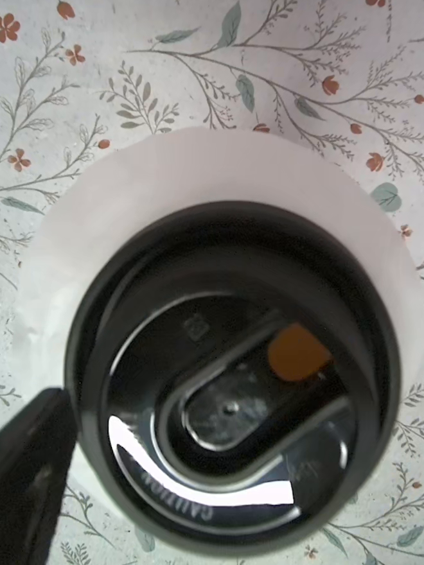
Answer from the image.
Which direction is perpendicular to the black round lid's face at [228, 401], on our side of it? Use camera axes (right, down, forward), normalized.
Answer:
x=-0.08, y=0.34, z=-0.94
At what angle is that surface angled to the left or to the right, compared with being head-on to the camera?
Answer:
2 degrees left
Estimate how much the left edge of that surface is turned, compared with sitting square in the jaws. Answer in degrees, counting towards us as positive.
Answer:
1
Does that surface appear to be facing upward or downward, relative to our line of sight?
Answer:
Down
